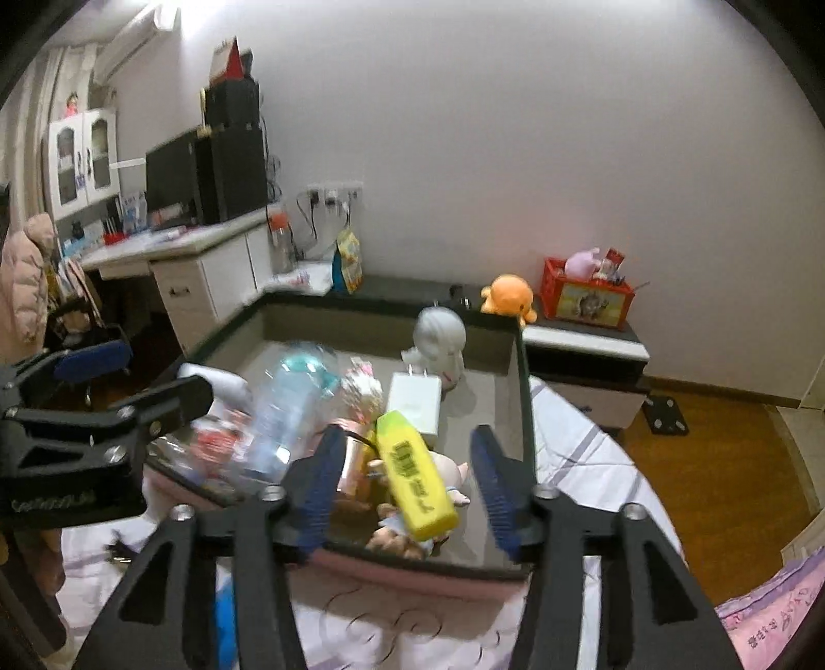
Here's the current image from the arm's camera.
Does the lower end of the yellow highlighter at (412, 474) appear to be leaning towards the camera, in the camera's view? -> Yes
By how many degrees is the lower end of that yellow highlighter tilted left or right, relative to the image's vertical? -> Right by 21 degrees
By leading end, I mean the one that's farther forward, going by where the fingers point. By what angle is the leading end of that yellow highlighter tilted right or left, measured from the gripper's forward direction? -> Left by 14 degrees
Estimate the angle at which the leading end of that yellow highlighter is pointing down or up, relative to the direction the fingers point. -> Up by 9 degrees
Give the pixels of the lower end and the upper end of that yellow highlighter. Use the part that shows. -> (437, 536) and (389, 412)
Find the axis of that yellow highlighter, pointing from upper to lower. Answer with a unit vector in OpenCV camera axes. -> [0.26, 0.34, -0.90]
